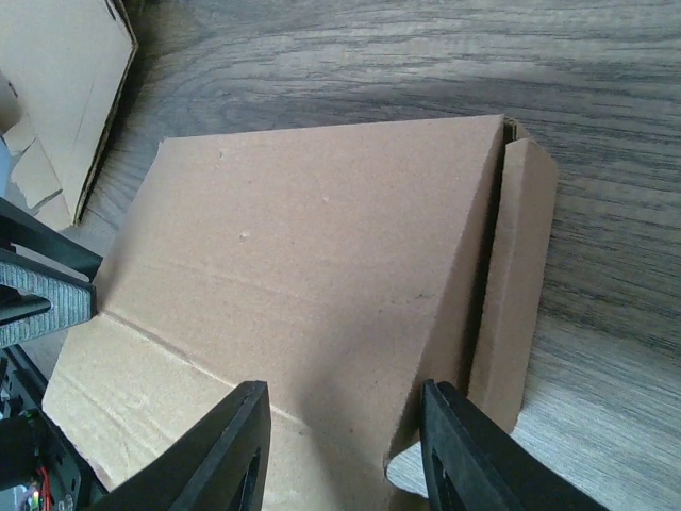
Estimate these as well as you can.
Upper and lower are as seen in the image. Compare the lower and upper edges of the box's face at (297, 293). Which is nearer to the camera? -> lower
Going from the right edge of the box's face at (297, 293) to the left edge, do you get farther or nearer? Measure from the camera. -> farther
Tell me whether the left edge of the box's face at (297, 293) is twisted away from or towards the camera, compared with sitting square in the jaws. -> away
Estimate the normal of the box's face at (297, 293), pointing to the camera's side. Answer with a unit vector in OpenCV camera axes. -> (-0.55, -0.38, -0.74)
